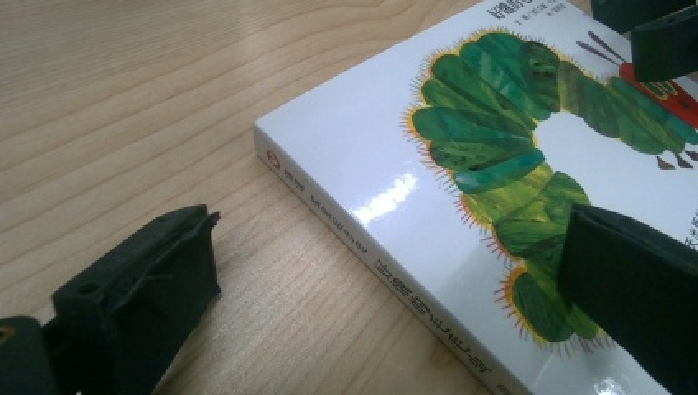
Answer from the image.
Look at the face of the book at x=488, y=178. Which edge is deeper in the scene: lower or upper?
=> Upper.
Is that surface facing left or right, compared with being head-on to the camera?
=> Right.
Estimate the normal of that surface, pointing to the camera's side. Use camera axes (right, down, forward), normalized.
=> [0.18, -0.50, -0.85]
